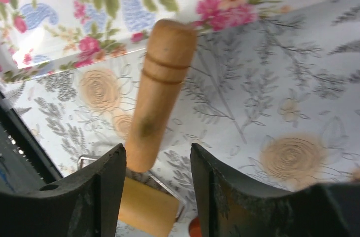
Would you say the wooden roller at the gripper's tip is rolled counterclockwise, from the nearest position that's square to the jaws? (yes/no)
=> No.
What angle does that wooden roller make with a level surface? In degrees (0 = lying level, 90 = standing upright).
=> 3 degrees.
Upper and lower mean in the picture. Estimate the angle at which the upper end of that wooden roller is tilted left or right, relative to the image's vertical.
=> 16 degrees right.
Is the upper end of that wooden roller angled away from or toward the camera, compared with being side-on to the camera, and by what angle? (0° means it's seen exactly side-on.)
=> 30 degrees toward the camera.
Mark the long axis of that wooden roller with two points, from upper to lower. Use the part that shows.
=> x=178, y=22 and x=136, y=171
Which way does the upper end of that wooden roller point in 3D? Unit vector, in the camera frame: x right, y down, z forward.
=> x=0.30, y=-0.82, z=-0.49
